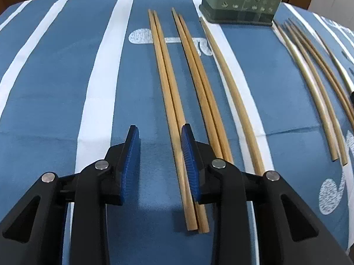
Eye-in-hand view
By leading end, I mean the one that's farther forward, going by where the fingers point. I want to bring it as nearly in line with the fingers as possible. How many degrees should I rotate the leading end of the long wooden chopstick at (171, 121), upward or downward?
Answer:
Turn it downward by 36 degrees.
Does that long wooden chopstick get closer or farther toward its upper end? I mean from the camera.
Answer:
Farther.
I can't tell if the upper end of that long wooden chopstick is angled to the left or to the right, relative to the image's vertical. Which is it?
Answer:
To the left.
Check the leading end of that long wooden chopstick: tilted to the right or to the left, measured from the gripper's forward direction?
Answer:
To the left.
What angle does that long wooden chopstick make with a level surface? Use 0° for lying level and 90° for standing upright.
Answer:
0 degrees.
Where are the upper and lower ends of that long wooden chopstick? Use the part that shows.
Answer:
(150, 9) and (192, 230)
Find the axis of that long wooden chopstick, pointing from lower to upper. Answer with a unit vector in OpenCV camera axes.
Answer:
x=-0.18, y=-0.91, z=0.38
